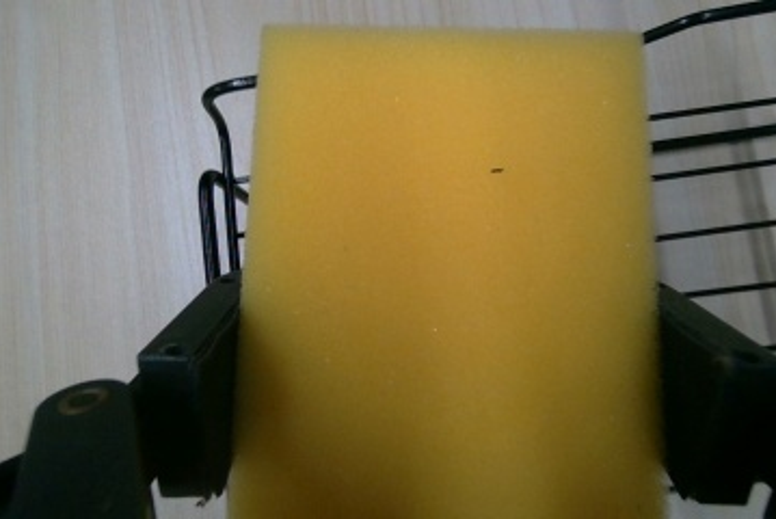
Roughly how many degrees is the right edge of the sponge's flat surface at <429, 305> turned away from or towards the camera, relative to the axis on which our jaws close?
Away by 1°
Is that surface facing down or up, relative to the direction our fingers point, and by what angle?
Up by 20°
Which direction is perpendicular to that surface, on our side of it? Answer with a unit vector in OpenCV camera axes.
x=0.02, y=-0.04, z=-1.00
